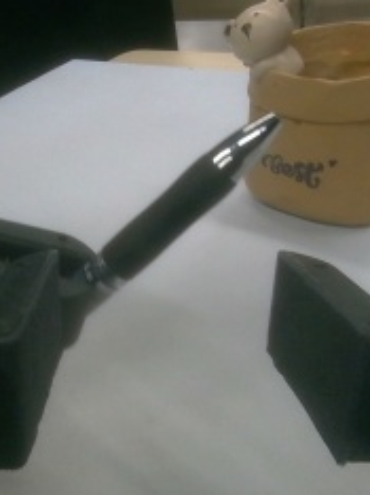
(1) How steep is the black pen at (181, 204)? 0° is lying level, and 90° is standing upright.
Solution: 33°
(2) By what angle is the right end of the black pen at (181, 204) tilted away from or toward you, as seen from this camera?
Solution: 15° toward me
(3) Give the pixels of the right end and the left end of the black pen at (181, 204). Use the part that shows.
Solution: (277, 118) and (92, 284)
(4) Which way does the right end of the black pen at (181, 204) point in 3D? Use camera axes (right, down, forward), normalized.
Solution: [0.73, -0.62, -0.30]
